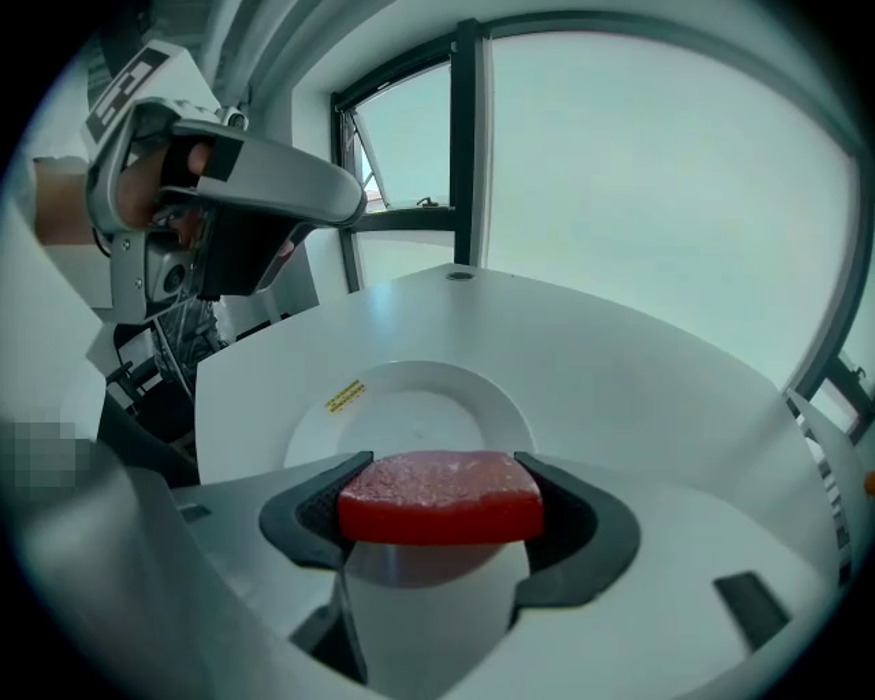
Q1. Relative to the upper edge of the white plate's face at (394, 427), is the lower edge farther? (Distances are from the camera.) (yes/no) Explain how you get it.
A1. Normal (right, down, forward): [0.00, -0.81, -0.59]
Result: no

